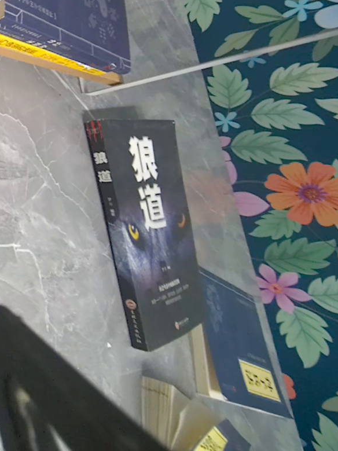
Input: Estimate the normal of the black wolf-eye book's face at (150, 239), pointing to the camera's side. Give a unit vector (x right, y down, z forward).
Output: [0.94, -0.06, -0.35]
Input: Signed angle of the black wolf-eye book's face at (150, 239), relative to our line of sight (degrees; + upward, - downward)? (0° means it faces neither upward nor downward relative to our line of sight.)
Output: 6
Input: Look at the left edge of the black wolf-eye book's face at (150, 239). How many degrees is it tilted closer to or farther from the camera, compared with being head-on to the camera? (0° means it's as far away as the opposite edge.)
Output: 68 deg closer.
